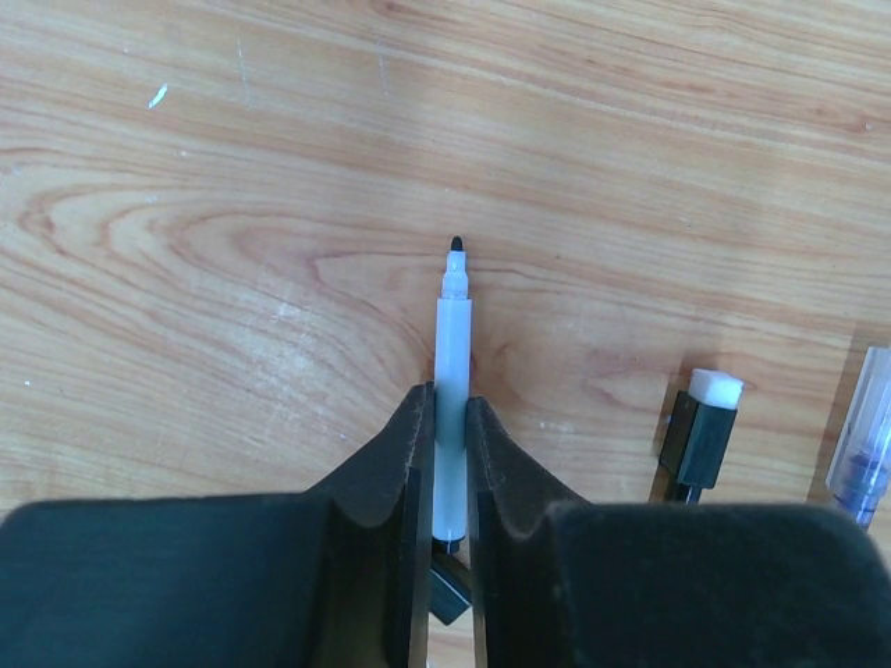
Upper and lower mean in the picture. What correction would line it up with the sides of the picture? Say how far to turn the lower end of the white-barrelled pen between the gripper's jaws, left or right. turn it 1° right
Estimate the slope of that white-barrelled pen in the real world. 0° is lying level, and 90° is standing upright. 8°
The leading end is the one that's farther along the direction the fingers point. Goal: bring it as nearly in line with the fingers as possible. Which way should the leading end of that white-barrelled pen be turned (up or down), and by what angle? turn it 40° down
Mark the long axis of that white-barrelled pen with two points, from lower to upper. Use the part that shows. (448, 553) and (455, 237)
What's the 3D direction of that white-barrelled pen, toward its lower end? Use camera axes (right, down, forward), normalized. (-0.02, 1.00, 0.00)
